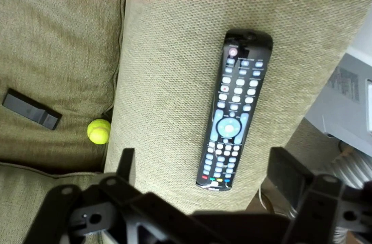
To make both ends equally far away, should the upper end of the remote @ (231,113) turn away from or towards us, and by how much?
Turn it away from us by 25 deg

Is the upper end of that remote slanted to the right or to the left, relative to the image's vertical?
Right

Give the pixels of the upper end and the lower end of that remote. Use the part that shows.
(253,30) and (211,190)

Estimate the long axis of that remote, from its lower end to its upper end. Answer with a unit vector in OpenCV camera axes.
(0.14, -0.88, -0.45)

